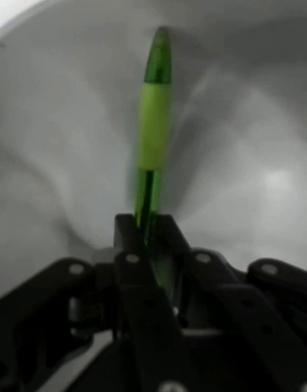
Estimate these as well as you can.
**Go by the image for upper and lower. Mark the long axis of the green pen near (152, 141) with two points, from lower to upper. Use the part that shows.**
(143, 245) and (162, 29)

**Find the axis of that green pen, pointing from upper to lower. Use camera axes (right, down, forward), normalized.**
[-0.08, 0.94, 0.34]

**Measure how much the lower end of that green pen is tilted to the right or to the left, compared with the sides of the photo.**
Left by 5 degrees

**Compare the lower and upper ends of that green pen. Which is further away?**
Lower

